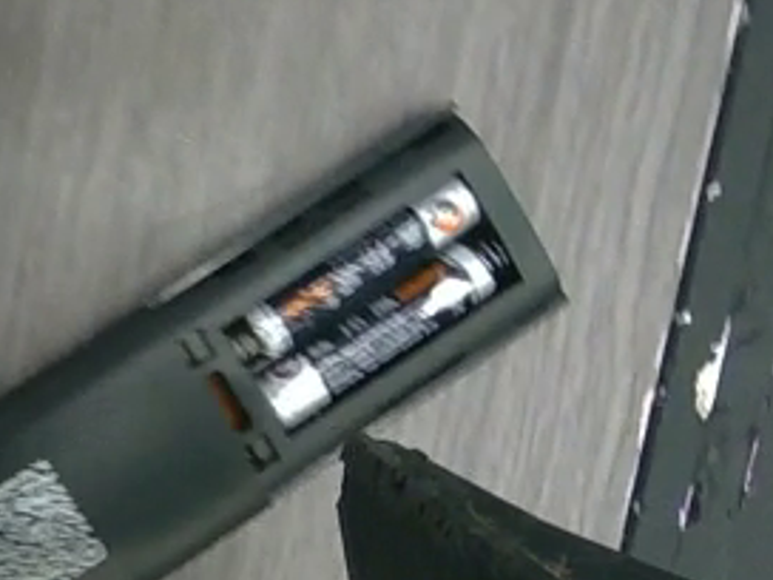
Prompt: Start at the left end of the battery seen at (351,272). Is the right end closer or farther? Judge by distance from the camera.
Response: farther

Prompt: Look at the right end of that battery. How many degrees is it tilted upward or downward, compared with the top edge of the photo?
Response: up by 33°

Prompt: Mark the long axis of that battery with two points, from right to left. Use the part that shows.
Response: (473,193) and (236,348)

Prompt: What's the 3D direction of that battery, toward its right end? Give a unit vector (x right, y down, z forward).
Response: (0.78, -0.54, 0.32)

